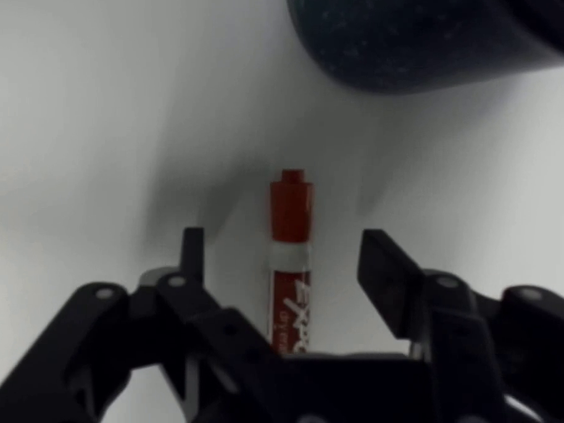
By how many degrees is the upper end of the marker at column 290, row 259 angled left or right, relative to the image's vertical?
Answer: 1° right
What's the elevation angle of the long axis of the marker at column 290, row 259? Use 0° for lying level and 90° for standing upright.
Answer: 4°
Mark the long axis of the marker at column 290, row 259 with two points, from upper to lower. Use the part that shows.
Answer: column 292, row 169 and column 289, row 354
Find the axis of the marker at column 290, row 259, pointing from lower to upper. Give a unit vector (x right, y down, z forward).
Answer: x=0.02, y=-1.00, z=-0.04
